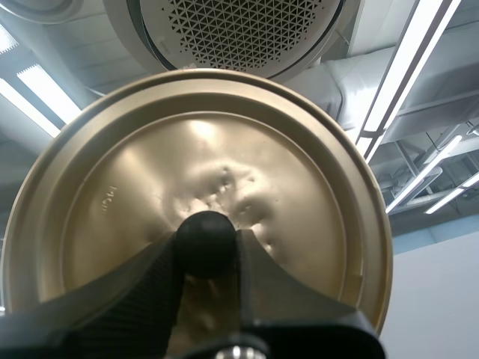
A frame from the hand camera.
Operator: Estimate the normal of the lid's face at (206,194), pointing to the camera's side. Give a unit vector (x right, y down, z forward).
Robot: (0.06, -0.18, -0.98)
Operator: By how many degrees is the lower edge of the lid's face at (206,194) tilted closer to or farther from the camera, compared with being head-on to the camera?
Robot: Closer to the camera by 7°
